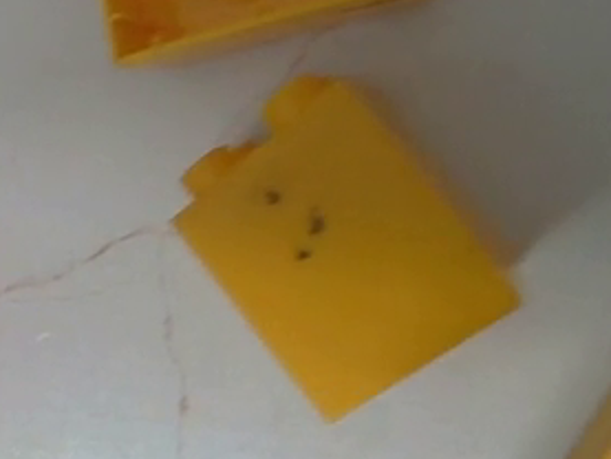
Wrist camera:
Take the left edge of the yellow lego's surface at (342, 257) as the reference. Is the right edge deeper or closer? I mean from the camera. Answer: Closer.
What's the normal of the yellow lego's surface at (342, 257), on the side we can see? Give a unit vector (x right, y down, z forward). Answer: x=-0.20, y=0.13, z=-0.97
